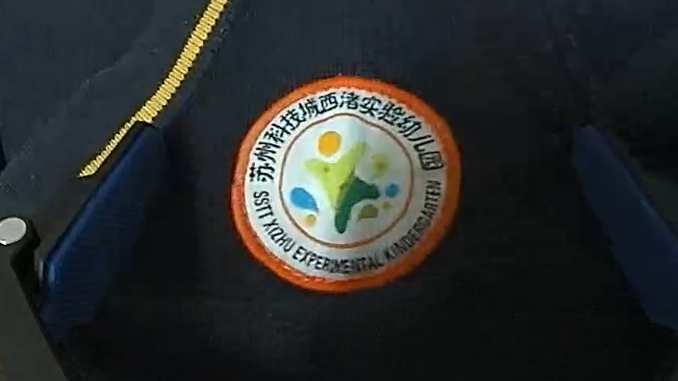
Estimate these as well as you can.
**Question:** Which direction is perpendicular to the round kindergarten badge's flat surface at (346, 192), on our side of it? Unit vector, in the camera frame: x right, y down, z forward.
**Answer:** x=-0.16, y=-0.06, z=-0.99

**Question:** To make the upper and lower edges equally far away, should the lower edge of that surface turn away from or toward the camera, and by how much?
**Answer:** turn it 3° away from the camera

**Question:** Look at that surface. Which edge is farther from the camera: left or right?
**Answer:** left

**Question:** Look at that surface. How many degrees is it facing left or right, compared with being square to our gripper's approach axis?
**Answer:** 9° left

